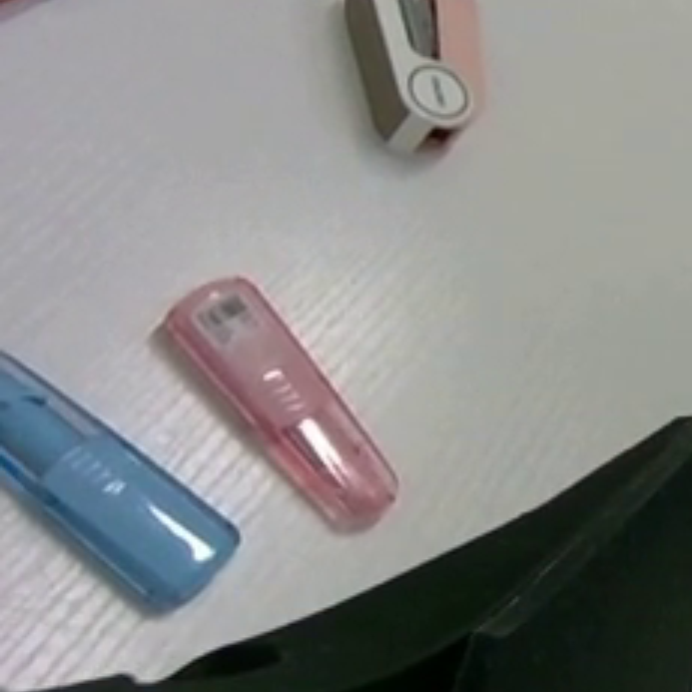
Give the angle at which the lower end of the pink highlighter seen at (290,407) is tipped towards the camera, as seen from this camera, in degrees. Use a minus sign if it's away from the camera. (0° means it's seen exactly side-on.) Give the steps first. Ends: lower (378,519); upper (197,288)
Axis, upper to lower (right, down, forward): (0.57, 0.82, -0.03)
Result: 1
